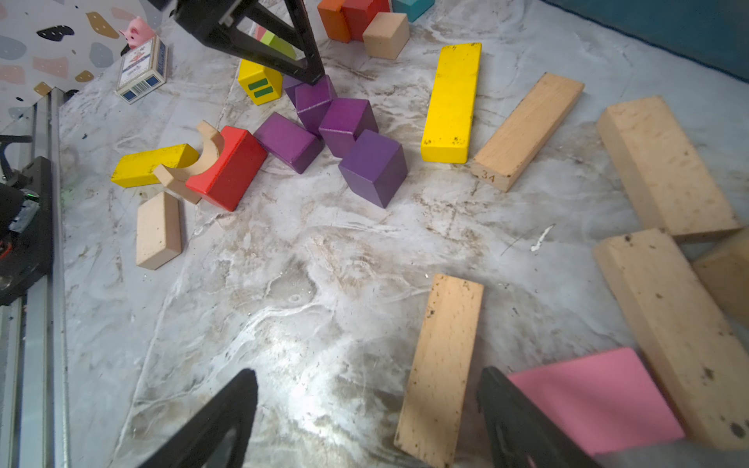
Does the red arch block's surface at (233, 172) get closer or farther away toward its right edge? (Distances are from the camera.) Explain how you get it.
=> Normal (right, down, forward): [0.86, 0.29, -0.43]
Result: farther away
